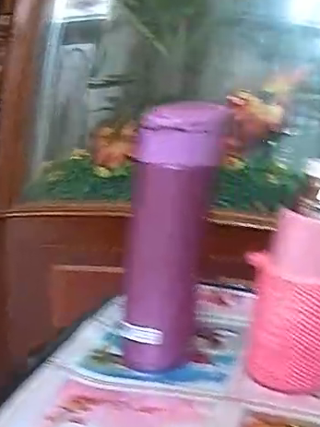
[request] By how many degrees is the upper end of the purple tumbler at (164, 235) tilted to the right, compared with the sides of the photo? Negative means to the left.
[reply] 5
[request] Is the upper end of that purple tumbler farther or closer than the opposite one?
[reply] closer
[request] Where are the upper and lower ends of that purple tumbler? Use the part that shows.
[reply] (179, 101) and (157, 372)
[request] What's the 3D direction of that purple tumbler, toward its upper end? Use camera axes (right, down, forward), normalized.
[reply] (0.04, -0.99, -0.16)
